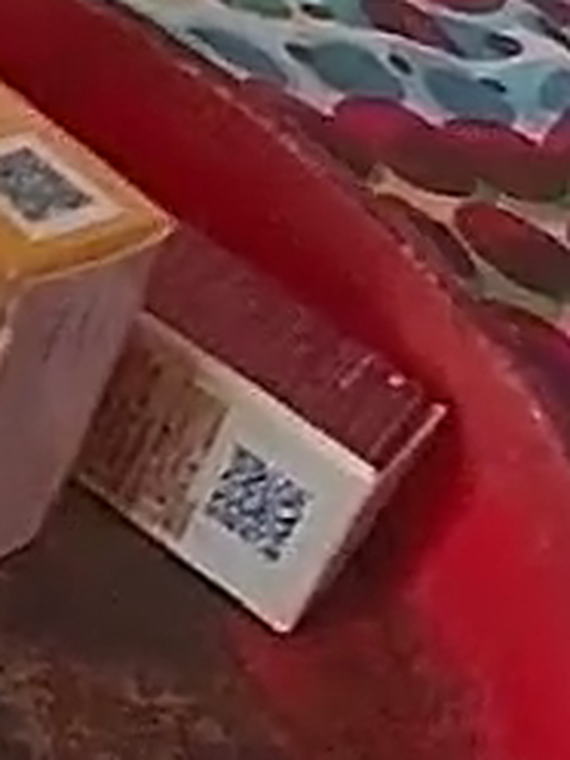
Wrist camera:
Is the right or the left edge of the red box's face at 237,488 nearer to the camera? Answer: the right edge
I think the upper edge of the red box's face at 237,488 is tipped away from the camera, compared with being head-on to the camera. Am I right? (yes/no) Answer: no
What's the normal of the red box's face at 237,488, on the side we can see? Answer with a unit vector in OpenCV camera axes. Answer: [-0.33, 0.35, -0.88]
